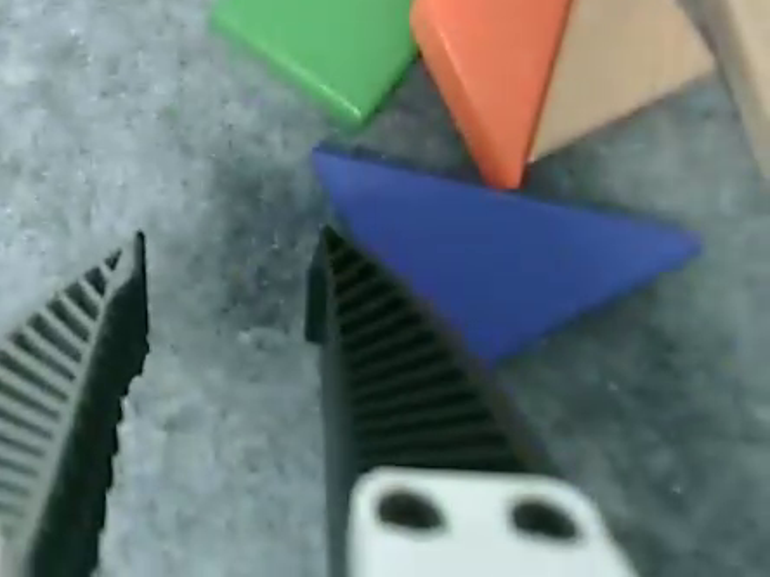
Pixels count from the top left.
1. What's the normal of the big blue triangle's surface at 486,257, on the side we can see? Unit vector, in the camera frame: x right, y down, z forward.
(-0.04, 0.02, -1.00)
